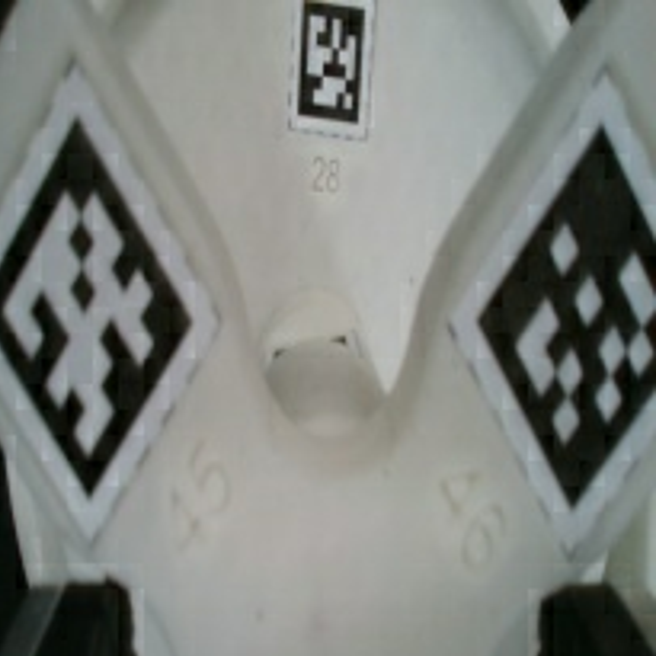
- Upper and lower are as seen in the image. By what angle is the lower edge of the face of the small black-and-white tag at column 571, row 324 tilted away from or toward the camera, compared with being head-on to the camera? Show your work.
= Normal (right, down, forward): (0.03, 0.16, -0.99)
Result: 10° away
